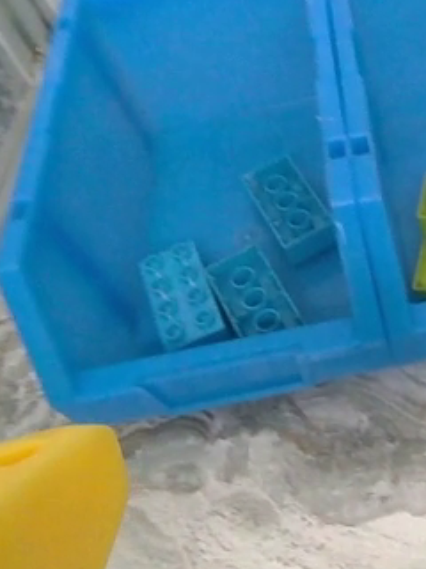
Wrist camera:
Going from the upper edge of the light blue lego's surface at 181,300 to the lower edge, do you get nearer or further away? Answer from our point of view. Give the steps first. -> Normal (right, down, forward): x=-0.33, y=-0.50, z=-0.80
Result: nearer
